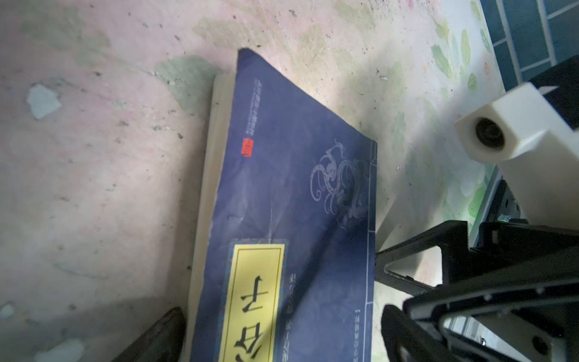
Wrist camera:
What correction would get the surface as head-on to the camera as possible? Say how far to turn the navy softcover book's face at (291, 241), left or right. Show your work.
Normal (right, down, forward): (0.64, -0.08, -0.77)
Result: turn it left by 41°
